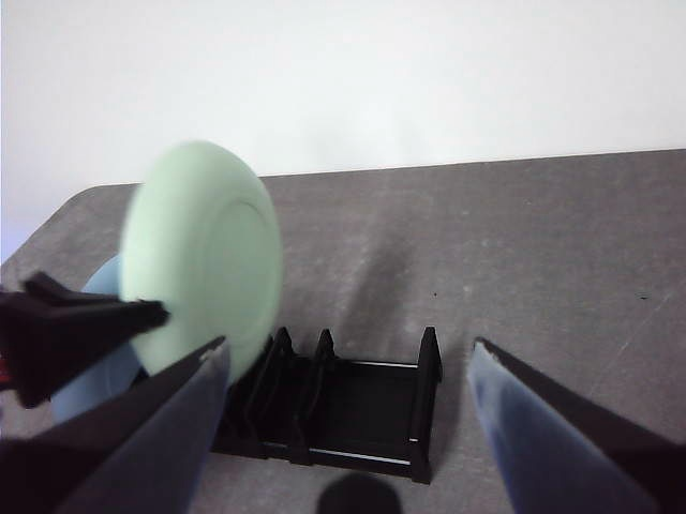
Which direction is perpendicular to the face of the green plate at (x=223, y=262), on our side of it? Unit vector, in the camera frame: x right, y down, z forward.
[0.92, 0.04, -0.38]
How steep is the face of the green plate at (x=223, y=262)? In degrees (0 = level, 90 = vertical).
90°
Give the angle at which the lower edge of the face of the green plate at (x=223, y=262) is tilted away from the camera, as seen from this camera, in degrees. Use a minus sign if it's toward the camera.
5
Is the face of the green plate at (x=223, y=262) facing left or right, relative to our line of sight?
right
